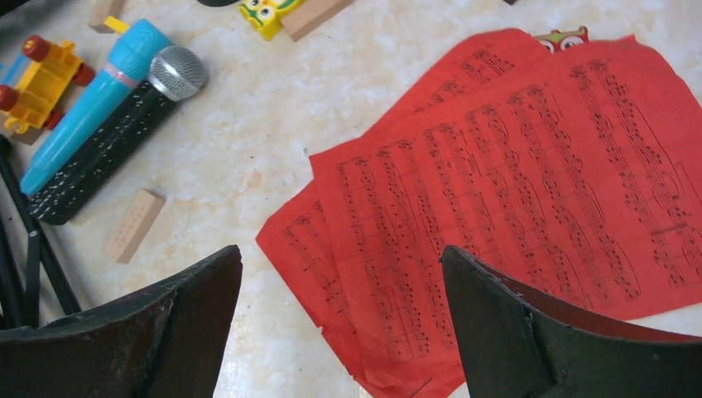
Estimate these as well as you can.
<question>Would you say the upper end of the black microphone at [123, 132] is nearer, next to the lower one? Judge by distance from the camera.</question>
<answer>Yes.</answer>
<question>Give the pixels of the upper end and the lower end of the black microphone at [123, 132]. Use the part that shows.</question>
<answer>[196, 56] and [39, 219]</answer>
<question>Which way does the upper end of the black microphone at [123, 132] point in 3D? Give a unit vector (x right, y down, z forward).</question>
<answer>x=0.73, y=-0.68, z=-0.08</answer>
